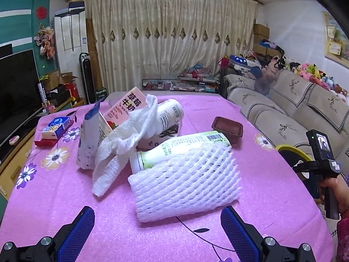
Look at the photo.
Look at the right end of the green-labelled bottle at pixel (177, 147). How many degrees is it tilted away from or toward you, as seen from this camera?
16 degrees away

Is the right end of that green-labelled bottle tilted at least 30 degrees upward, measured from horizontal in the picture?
Nope

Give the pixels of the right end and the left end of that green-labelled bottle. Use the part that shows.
(225, 130) and (129, 165)

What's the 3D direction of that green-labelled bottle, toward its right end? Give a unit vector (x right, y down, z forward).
x=0.91, y=-0.32, z=0.27

